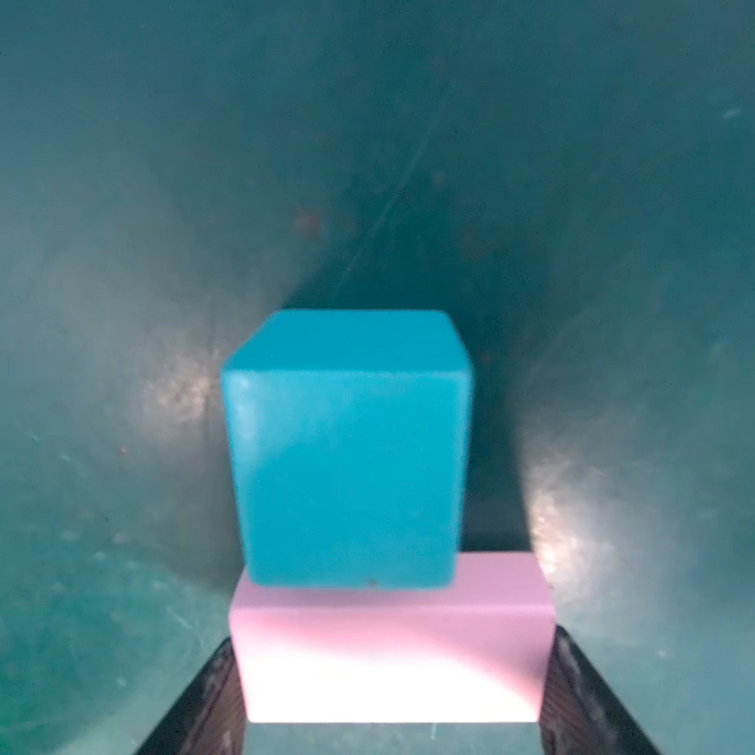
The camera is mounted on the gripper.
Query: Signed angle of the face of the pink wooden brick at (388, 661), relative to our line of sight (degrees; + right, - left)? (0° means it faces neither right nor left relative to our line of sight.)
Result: 0
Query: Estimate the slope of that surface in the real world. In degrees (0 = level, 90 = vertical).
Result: 2 degrees
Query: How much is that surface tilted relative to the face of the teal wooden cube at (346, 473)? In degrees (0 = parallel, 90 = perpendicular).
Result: 1 degree
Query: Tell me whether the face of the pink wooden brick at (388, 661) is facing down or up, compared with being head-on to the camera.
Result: down
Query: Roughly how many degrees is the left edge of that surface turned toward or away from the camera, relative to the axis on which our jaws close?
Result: 1 degree away from the camera
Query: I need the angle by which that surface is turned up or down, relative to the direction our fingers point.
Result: 5 degrees up
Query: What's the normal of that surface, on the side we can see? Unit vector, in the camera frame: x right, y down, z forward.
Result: x=-0.02, y=0.34, z=-0.94
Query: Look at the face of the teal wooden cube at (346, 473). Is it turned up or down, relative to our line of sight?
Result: down
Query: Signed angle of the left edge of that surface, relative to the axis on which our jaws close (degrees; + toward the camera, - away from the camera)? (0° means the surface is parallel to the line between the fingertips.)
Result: -2
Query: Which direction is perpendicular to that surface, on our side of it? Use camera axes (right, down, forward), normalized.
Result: x=-0.04, y=0.33, z=-0.94
